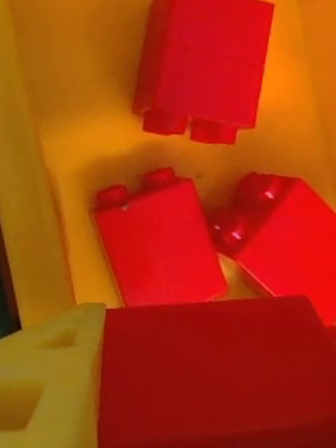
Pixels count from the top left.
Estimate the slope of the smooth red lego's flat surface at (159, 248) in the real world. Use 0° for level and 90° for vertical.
2 degrees
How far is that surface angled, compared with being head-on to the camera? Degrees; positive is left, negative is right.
-12
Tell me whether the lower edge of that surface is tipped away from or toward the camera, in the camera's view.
away from the camera
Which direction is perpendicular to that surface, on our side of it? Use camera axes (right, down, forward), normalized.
x=0.21, y=0.13, z=-0.97
